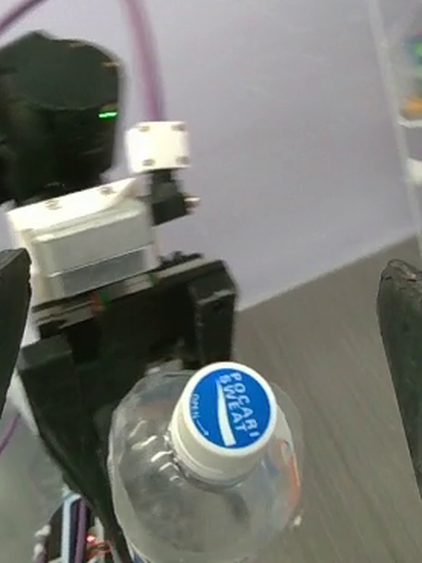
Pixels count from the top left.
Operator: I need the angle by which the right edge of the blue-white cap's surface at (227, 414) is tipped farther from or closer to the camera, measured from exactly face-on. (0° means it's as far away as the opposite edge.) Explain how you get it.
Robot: Normal (right, down, forward): [0.08, -0.50, -0.87]
Result: 6 degrees farther from the camera
